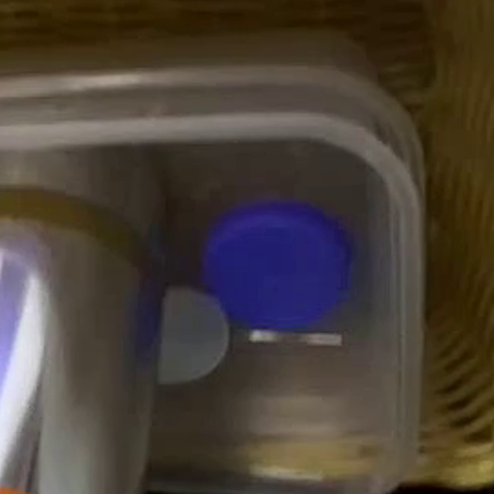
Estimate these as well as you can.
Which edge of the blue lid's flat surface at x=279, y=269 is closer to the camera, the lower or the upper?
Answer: Upper
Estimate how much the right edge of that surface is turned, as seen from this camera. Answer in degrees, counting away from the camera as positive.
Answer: -12
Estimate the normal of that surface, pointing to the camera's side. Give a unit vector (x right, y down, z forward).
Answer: (-0.21, 0.35, -0.91)
